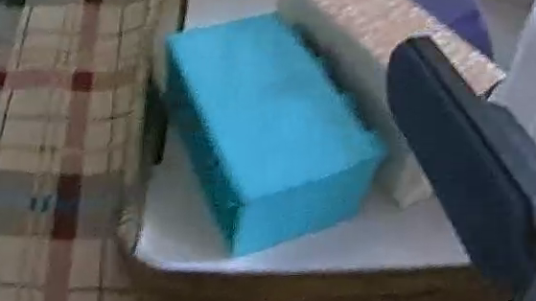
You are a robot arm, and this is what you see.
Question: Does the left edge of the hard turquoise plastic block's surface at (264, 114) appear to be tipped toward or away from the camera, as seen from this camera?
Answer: toward

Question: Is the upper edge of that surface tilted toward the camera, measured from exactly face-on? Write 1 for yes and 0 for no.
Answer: 0

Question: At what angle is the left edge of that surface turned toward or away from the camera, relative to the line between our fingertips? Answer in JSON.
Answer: {"direction": "away", "degrees": 2}

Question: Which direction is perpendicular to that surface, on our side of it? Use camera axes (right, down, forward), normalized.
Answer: (0.12, -0.57, -0.81)

